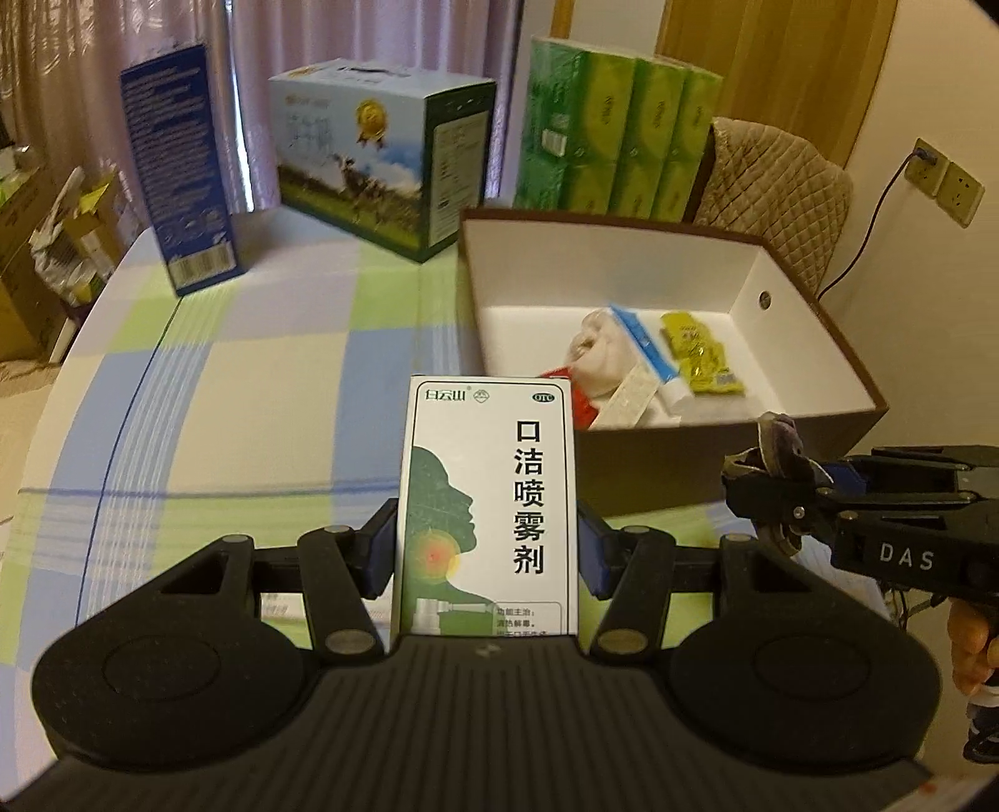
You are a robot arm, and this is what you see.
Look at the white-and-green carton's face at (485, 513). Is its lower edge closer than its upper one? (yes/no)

Yes

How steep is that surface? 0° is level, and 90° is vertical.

14 degrees

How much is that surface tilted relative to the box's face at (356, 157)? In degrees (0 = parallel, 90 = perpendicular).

76 degrees

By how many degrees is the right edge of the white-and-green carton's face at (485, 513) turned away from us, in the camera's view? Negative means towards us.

0

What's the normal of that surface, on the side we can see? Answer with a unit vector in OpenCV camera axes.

x=0.02, y=-0.44, z=-0.90

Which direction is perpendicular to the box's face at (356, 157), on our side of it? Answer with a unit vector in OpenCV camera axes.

x=-0.53, y=0.62, z=-0.58

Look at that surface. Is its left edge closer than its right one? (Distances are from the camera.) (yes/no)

No

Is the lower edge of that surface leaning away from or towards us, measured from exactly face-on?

Away

